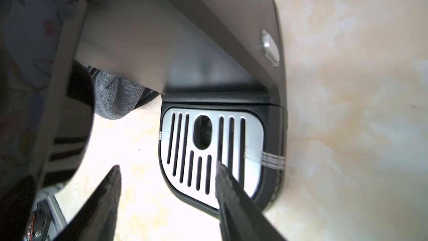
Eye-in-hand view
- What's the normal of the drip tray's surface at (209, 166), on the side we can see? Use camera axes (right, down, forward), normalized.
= [-0.41, -0.07, -0.91]
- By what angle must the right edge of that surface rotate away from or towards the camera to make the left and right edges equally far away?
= turn it away from the camera by 27°
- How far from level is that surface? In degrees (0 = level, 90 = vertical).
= 4°
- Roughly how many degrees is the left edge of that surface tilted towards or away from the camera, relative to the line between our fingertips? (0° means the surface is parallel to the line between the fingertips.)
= away from the camera by 38°
